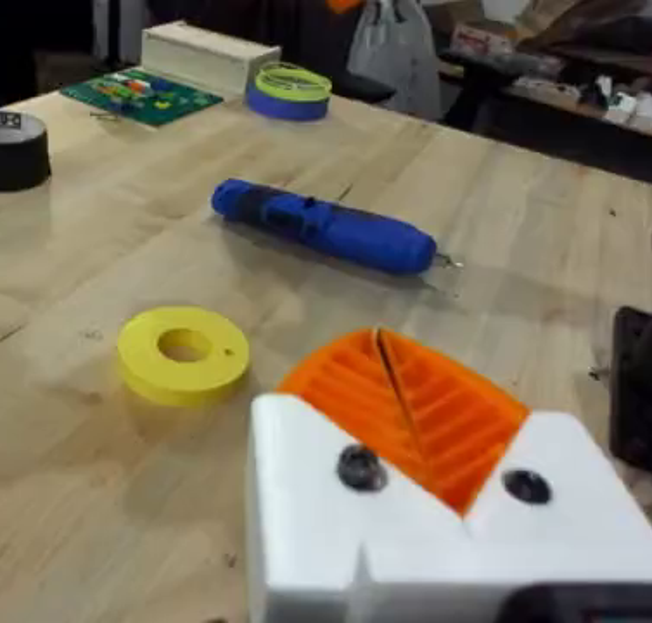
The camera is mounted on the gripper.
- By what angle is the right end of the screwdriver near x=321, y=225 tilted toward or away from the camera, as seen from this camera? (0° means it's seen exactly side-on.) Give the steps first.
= Ends: right x=432, y=262; left x=214, y=190
Axis, left to right (right, down, forward): (0.92, 0.35, -0.16)
Result: Toward by 13 deg
